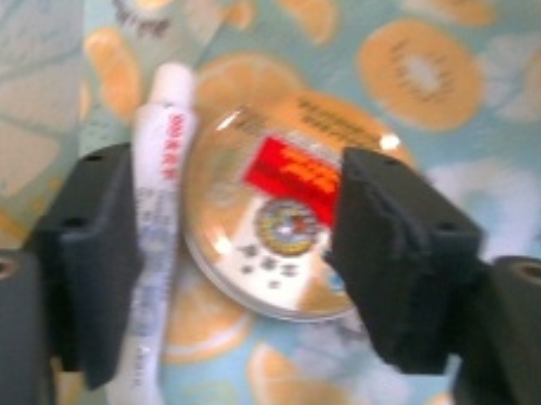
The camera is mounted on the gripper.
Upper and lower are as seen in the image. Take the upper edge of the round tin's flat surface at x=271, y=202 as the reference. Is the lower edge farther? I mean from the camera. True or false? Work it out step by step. Normal (right, down, forward): [0.19, -0.37, -0.91]
Result: False.
